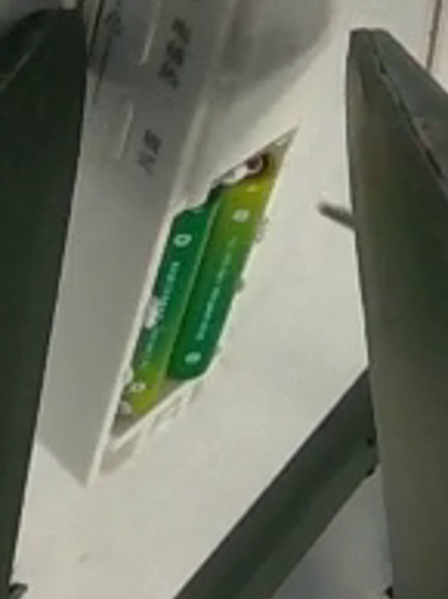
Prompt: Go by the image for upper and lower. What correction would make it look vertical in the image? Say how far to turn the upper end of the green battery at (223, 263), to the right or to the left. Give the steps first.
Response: Ends: upper (262, 148); lower (183, 382)
Result: turn it left by 19°

